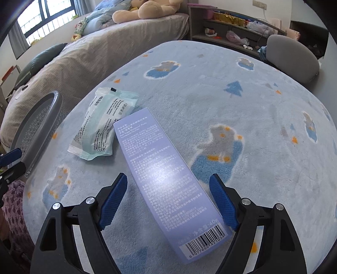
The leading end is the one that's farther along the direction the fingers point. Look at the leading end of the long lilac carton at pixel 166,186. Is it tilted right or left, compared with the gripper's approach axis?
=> Left.
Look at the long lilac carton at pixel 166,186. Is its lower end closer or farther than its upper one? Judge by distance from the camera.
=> Closer.
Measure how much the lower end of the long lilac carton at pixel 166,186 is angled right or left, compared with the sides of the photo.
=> Right by 31 deg.
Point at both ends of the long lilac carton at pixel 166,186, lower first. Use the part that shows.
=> 210,252 and 128,115
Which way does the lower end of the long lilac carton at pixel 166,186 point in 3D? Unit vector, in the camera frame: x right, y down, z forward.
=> (0.50, 0.71, -0.50)
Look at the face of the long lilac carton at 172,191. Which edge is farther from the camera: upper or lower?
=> Upper.
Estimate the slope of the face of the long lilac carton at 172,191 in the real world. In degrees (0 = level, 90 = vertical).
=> 0 deg.
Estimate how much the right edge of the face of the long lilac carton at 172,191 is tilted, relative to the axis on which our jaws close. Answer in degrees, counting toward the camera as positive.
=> 5
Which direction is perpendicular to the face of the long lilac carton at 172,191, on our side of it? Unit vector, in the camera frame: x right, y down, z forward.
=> (-0.08, -0.54, -0.84)
